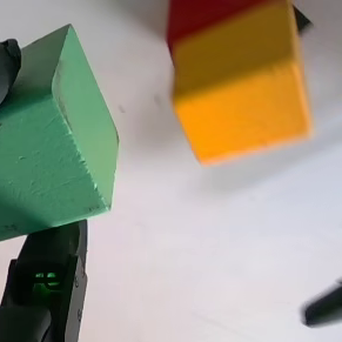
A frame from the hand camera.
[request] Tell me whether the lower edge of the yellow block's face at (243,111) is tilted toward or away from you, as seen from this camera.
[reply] away
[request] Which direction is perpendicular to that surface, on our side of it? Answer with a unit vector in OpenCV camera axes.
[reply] x=-0.04, y=0.66, z=-0.75
